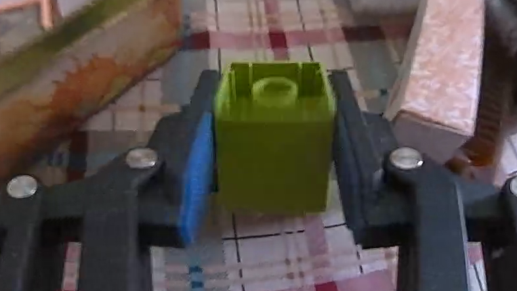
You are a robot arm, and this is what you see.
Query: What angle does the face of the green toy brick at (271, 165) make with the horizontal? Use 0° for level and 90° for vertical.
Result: 63°
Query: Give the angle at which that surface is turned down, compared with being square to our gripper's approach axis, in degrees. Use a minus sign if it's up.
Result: 1
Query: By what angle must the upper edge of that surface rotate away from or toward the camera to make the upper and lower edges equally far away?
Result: turn it 43° away from the camera
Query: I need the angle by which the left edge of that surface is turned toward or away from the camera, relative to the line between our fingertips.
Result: 3° away
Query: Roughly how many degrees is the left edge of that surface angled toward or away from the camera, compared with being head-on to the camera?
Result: 3° away
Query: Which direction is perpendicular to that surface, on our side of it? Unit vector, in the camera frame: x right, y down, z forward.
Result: x=-0.07, y=0.64, z=-0.76
